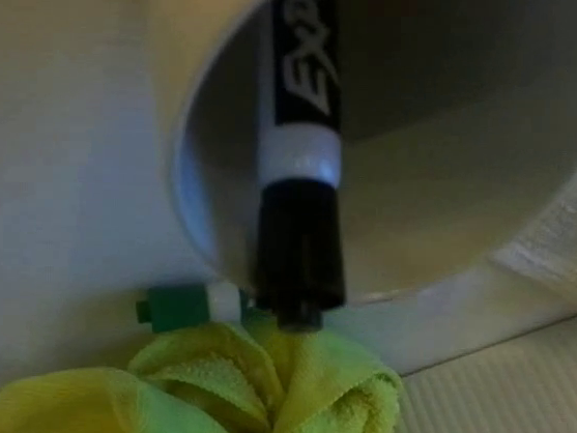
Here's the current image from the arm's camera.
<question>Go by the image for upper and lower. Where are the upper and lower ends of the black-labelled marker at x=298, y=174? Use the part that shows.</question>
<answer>x=300, y=0 and x=297, y=330</answer>
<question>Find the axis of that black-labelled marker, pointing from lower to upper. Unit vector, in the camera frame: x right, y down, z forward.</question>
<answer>[0.01, -0.93, 0.38]</answer>
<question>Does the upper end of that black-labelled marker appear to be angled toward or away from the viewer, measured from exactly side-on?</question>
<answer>away from the viewer</answer>
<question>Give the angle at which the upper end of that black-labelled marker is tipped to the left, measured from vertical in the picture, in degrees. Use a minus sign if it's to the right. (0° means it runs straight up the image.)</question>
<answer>-1</answer>
